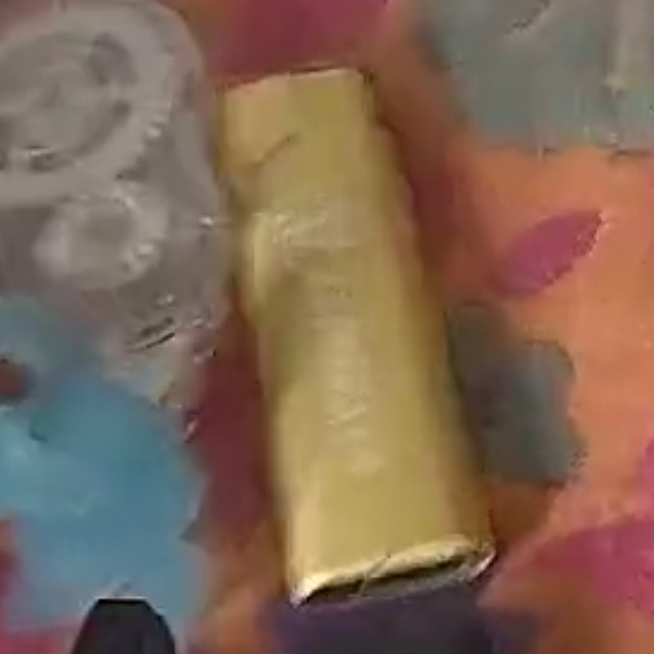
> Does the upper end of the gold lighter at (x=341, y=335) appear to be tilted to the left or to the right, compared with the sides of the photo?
Left
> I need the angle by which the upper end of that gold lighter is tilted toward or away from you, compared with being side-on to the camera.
32° away
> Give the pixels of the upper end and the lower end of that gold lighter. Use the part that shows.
(x=290, y=73) and (x=394, y=596)
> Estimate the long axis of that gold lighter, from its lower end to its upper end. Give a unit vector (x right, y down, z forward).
[-0.16, -0.84, 0.52]
